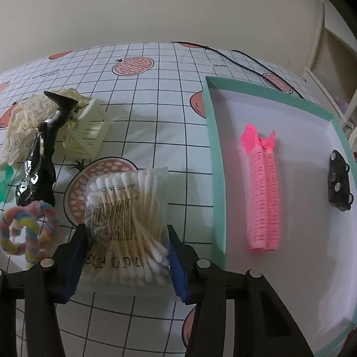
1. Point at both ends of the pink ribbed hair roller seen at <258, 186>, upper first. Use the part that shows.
<248, 124> and <257, 249>
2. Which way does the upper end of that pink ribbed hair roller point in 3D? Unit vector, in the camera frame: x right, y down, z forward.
[0.13, -0.87, 0.48]
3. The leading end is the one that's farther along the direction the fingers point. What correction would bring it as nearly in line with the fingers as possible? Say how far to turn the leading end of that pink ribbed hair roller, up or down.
turn it 50 deg down
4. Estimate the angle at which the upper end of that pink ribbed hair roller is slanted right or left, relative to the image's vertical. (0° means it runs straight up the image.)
4 deg left
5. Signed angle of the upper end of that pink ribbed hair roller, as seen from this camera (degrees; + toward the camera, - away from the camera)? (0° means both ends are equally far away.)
-30
